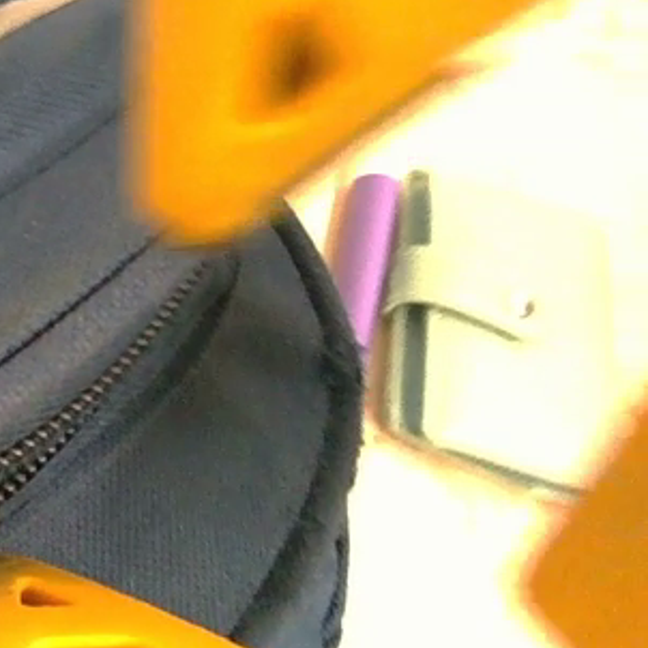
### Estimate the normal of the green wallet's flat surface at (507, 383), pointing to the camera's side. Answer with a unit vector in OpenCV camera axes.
x=0.66, y=-0.30, z=-0.69

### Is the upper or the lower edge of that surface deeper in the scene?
The upper edge.

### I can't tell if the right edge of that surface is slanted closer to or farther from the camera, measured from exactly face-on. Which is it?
Farther from the camera.

